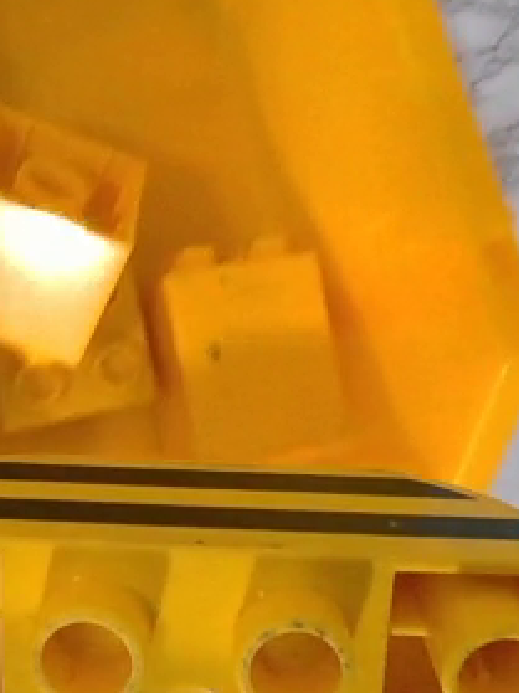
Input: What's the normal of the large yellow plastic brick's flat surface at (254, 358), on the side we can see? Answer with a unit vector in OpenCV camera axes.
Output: [0.26, -0.11, -0.96]
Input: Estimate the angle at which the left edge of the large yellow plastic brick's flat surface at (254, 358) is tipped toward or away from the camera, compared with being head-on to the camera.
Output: toward by 15 degrees
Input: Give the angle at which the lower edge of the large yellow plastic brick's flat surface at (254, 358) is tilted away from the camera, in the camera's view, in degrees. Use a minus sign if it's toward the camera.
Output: -6
